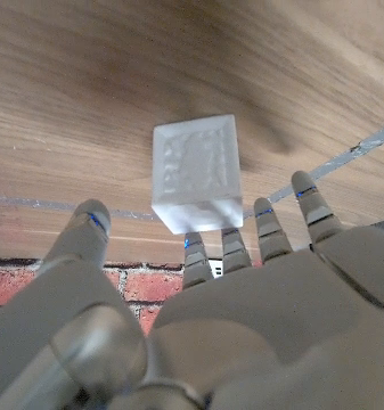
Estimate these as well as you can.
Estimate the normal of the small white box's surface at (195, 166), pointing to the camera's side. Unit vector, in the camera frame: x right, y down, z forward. x=-0.22, y=-0.36, z=-0.91
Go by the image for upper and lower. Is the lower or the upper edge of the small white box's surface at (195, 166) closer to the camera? lower
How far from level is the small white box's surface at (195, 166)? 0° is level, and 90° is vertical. 89 degrees
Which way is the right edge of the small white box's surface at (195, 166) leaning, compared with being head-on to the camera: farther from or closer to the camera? closer
